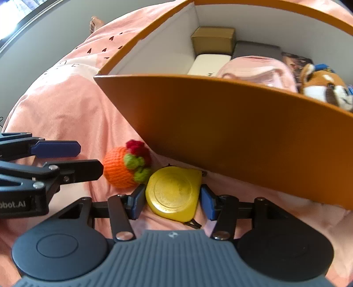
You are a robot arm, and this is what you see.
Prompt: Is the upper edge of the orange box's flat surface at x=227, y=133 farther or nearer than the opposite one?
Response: Nearer.

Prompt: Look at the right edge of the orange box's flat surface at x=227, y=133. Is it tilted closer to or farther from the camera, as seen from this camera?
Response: Closer.

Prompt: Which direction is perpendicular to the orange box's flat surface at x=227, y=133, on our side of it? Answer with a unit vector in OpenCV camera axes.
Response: x=-0.40, y=0.84, z=-0.38

